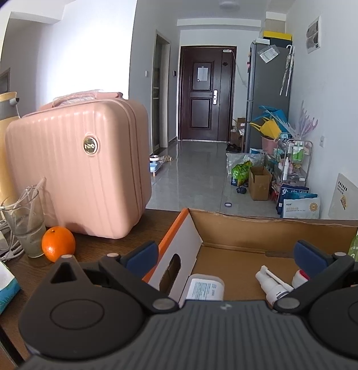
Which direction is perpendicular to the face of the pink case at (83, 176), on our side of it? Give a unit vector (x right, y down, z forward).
x=-0.16, y=0.42, z=-0.89
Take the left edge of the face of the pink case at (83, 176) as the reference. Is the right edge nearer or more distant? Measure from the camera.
nearer
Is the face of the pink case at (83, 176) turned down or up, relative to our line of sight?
down
